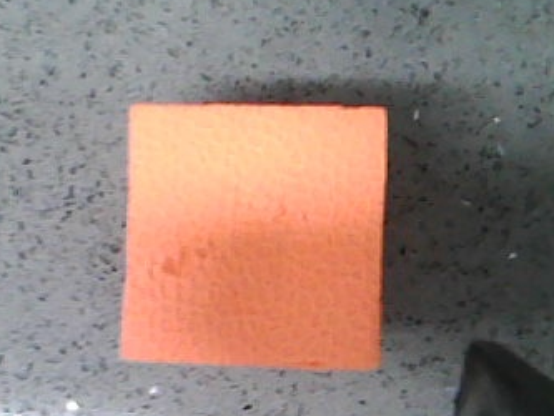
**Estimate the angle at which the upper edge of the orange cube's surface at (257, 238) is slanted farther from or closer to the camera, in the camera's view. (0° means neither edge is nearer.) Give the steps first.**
Normal (right, down, forward): x=0.03, y=-0.09, z=-1.00
Result: 3° farther.

